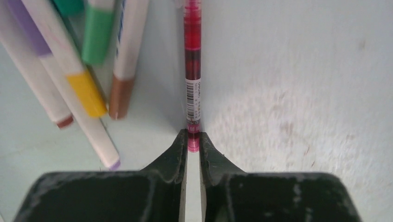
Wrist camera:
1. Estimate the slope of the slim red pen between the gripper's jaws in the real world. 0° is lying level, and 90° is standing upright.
0 degrees
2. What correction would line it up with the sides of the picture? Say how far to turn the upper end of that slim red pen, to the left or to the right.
Turn it 1 degree right
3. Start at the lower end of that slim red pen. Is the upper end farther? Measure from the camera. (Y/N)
N
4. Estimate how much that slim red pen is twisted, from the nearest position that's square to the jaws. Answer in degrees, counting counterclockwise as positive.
0
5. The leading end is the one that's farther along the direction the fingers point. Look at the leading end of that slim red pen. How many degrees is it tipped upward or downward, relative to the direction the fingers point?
71 degrees up
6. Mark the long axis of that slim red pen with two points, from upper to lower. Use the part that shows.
(192, 0) and (194, 151)
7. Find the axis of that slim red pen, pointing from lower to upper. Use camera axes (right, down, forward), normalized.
x=-0.01, y=-0.85, z=-0.52
